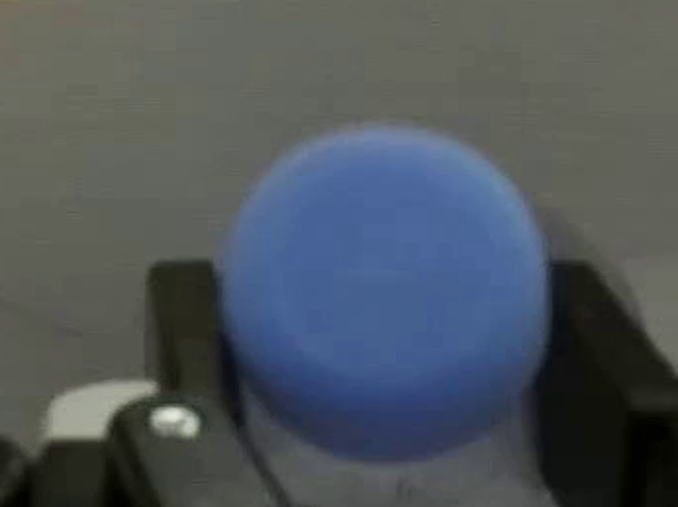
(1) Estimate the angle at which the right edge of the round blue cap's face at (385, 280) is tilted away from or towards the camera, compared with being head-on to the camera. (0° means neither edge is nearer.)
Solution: 6° away from the camera.
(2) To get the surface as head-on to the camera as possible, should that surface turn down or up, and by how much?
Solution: Turn it 20° down.
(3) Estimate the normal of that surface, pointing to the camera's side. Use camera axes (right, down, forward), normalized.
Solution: (0.06, -0.36, -0.93)
